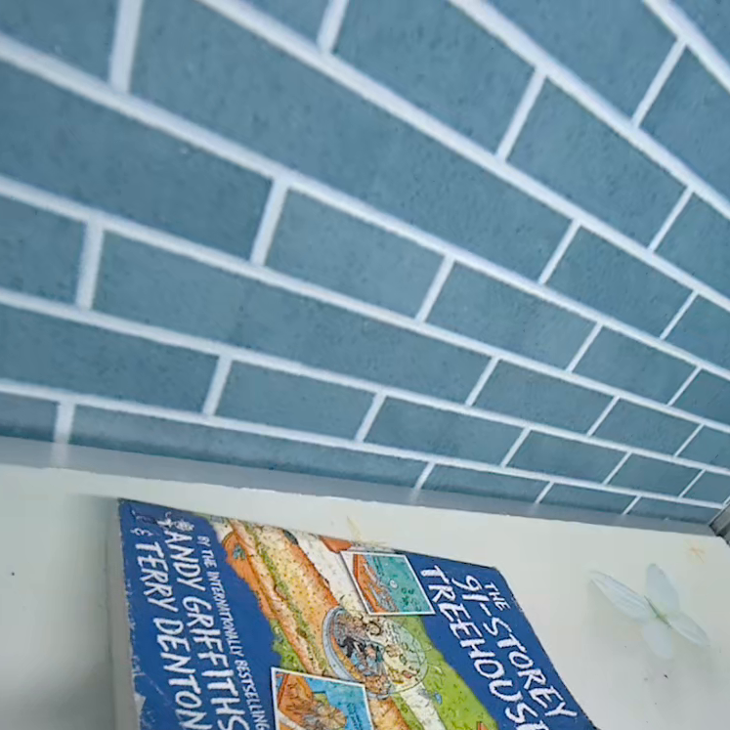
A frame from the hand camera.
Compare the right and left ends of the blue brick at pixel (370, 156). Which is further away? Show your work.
Ends: right (555, 253); left (137, 35)
Axis, left to right (right, down, forward): [0.84, 0.17, 0.51]
Result: Right
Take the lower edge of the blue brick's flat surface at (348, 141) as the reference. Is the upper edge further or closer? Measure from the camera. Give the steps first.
Normal (right, down, forward): [0.32, 0.60, -0.73]
Result: Closer
